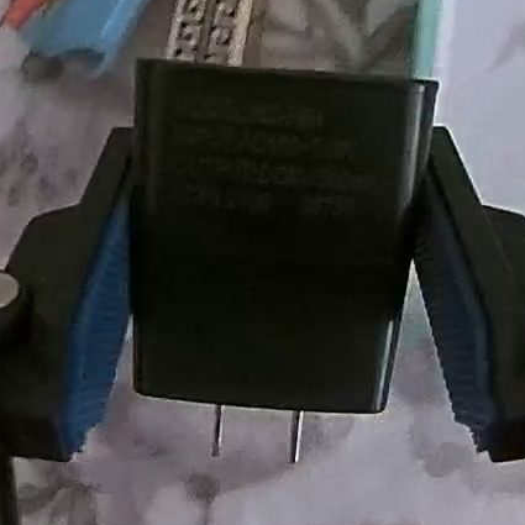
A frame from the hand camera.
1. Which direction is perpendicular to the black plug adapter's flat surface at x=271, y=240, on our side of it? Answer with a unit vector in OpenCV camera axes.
(-0.07, 0.36, -0.93)
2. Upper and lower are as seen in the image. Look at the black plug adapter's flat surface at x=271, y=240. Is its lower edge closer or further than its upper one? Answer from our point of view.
further
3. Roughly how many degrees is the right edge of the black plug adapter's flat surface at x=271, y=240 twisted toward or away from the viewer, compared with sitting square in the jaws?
toward by 4°
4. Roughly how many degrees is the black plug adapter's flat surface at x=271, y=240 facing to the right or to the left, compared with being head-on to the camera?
left by 4°
